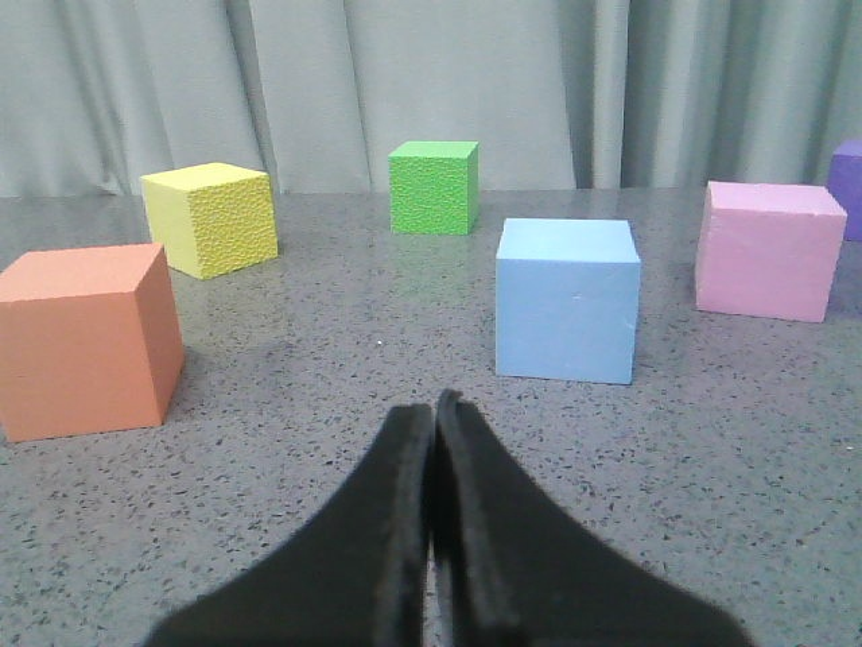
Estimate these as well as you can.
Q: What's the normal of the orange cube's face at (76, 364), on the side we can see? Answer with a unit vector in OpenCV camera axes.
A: [0.18, 0.43, -0.88]
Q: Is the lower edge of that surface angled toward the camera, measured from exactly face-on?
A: No.
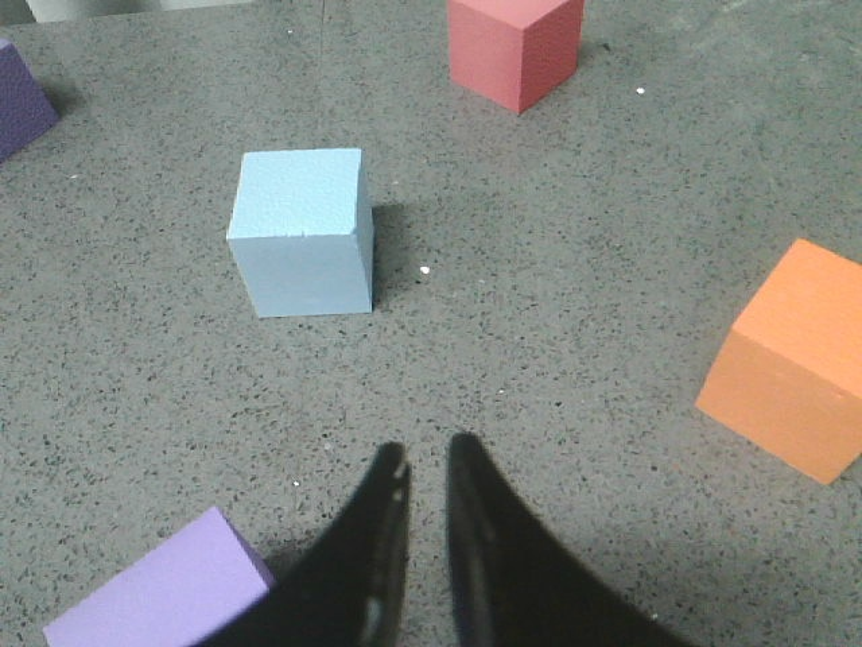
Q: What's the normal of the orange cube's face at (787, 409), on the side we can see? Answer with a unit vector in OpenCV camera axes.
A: [-0.65, 0.65, -0.40]
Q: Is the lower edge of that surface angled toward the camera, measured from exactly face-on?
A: No.
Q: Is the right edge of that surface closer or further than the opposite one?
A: Closer.
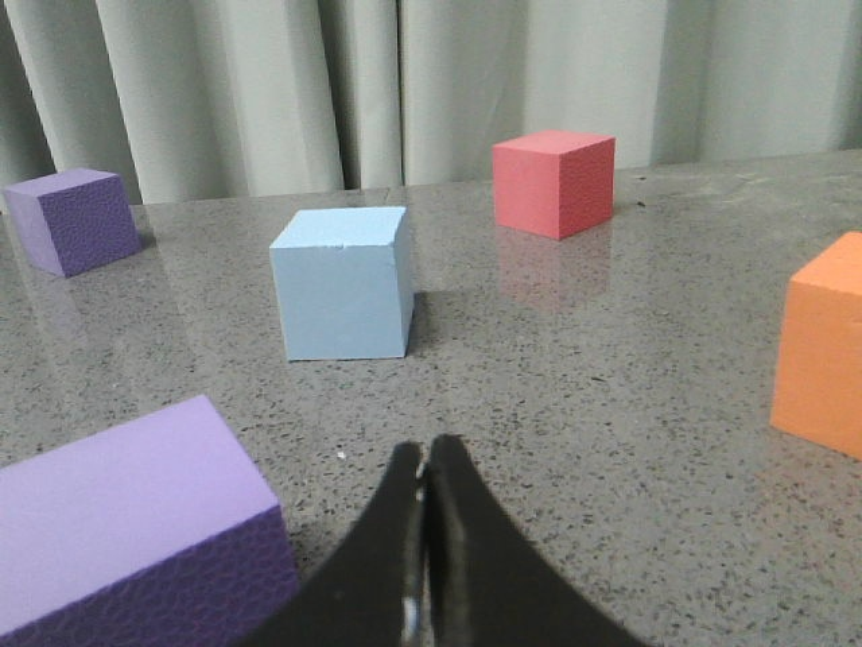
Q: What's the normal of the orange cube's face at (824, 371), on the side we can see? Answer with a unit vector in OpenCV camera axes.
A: [-0.72, 0.38, -0.58]
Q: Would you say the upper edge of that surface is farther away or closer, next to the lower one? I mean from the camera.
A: Closer.
